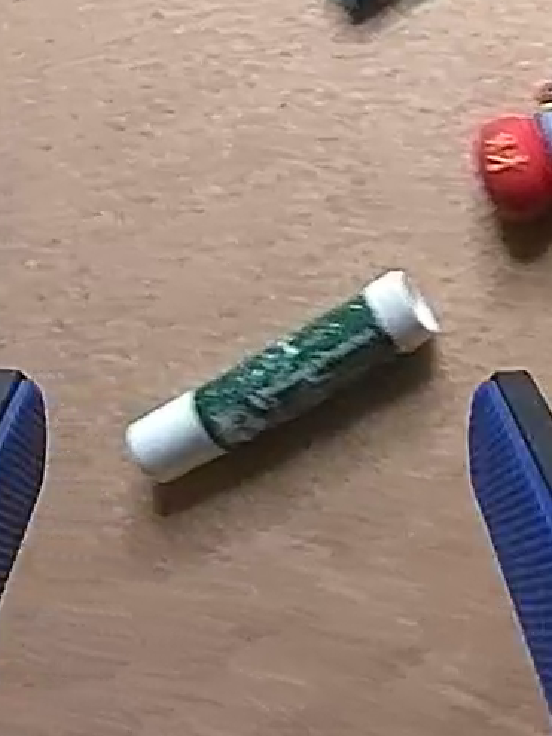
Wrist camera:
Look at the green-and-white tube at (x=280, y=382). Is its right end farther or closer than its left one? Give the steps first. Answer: Ends: right (x=421, y=295); left (x=136, y=466)
Axis, left to right (right, down, forward): x=0.81, y=-0.50, z=-0.30
Result: closer
